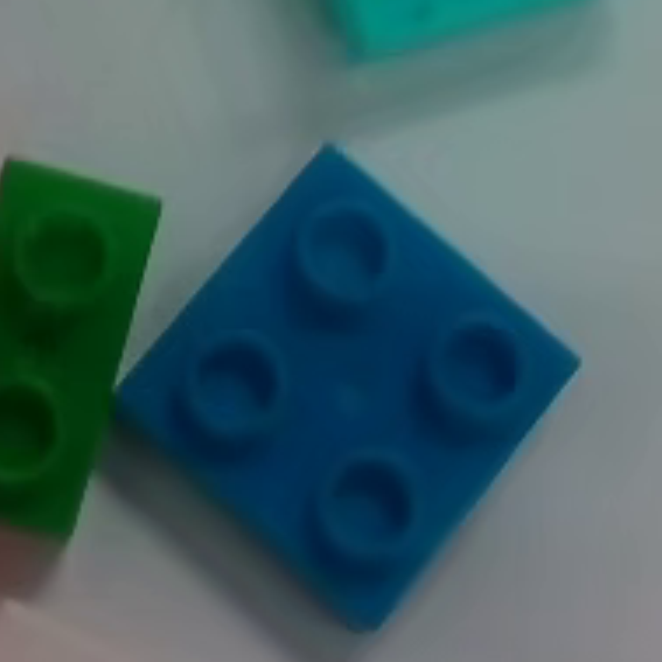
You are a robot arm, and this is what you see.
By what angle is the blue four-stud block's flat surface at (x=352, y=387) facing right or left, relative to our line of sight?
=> 8 degrees right
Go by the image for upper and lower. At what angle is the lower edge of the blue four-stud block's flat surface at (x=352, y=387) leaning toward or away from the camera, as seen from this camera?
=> 6 degrees toward
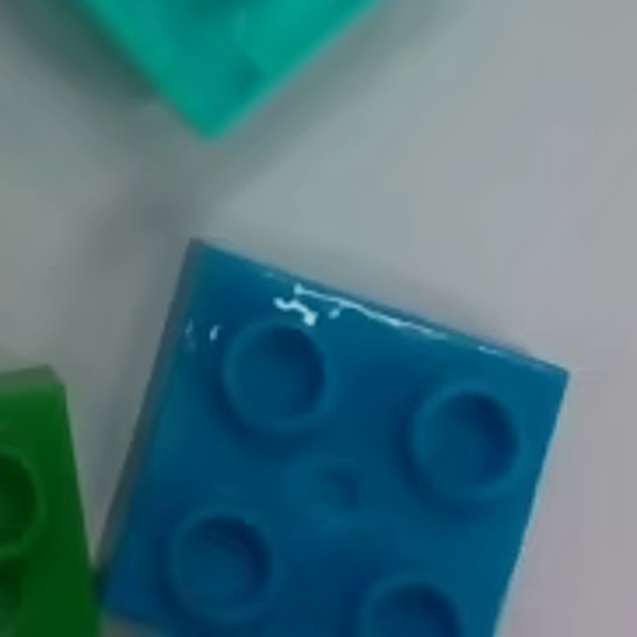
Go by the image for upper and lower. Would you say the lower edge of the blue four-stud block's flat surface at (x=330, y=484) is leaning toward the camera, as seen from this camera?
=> No
